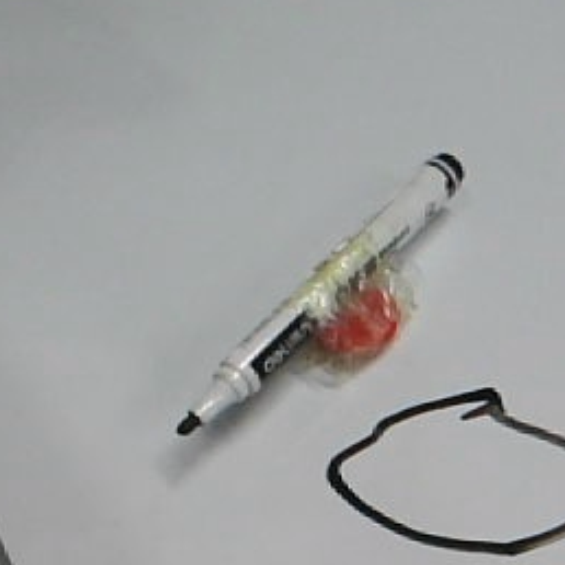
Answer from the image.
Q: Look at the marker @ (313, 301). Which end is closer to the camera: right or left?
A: left
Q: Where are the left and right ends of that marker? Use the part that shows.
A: (178, 432) and (457, 161)
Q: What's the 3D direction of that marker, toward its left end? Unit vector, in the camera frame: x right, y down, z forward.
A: [-0.66, 0.62, -0.43]
